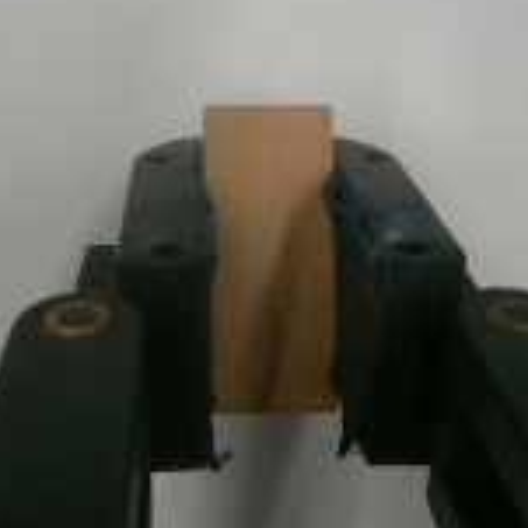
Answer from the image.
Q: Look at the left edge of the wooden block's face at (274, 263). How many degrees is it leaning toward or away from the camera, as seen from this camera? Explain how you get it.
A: Normal (right, down, forward): (0.10, 0.02, -1.00)
Result: Toward by 6 deg
